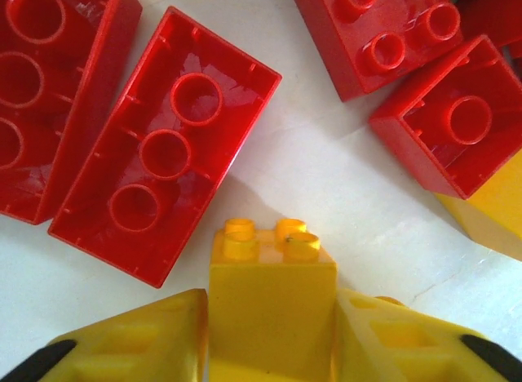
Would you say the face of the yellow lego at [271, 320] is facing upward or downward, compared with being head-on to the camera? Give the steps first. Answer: Normal (right, down, forward): [0.06, 0.11, -0.99]
Result: down
